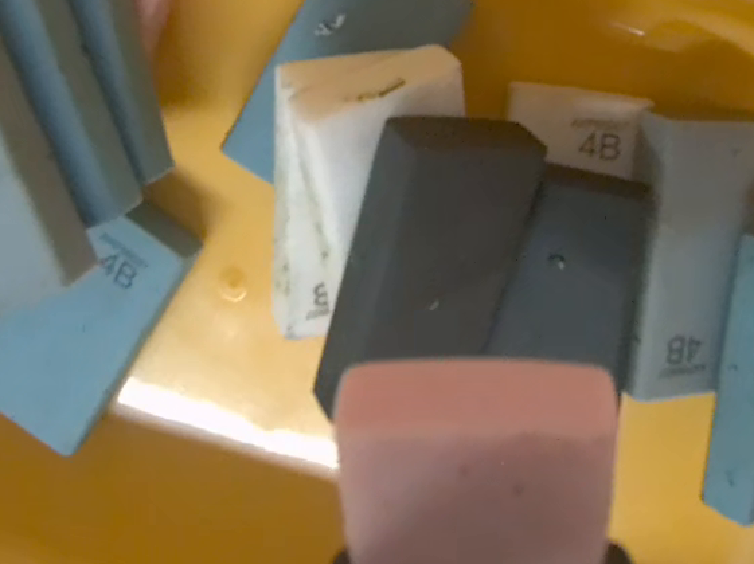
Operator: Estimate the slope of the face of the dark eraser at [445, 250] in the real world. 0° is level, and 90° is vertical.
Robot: 24°
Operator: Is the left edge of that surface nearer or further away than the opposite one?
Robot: nearer
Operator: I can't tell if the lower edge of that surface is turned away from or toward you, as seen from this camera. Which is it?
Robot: away from me
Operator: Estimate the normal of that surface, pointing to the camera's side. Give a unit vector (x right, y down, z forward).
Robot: x=0.21, y=0.46, z=-0.86
